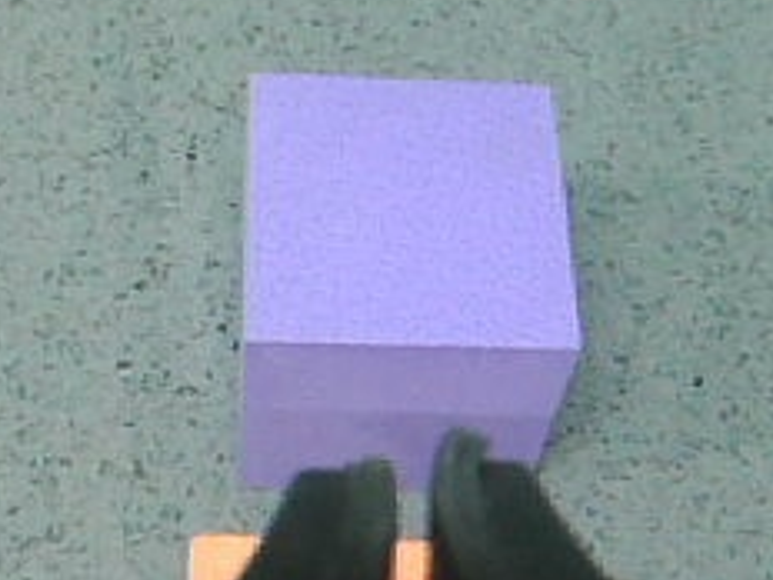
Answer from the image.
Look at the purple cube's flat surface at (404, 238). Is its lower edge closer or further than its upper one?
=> Closer
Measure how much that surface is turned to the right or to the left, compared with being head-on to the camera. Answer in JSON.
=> {"direction": "right", "degrees": 7}
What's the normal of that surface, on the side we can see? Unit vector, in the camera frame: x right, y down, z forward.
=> (0.09, -0.52, -0.85)
